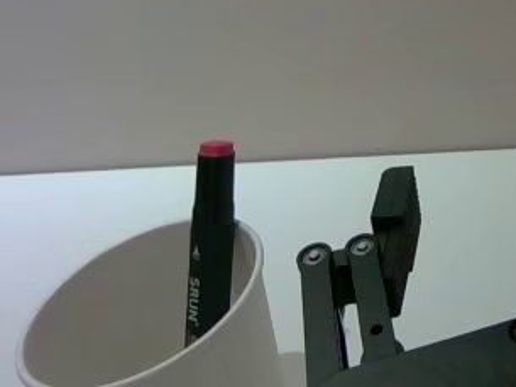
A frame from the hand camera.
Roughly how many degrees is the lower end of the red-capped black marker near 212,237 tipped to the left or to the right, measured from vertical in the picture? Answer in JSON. {"direction": "left", "degrees": 3}
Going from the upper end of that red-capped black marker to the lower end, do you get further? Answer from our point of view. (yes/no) Yes.
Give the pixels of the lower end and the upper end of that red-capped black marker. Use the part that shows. 207,342 and 216,141
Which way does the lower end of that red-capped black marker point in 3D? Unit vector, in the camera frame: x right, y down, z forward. (0.01, 0.98, 0.19)
